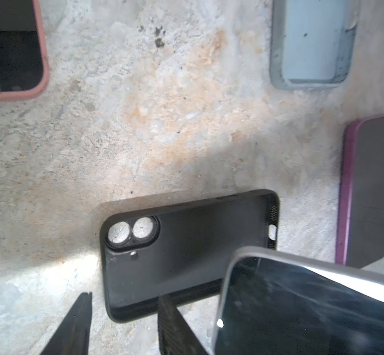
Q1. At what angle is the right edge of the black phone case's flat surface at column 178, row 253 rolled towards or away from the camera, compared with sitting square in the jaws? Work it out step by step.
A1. Normal (right, down, forward): [0.56, 0.12, -0.82]
Line between the fingertips: [0.94, 0.01, 0.33]
Result: away by 15 deg

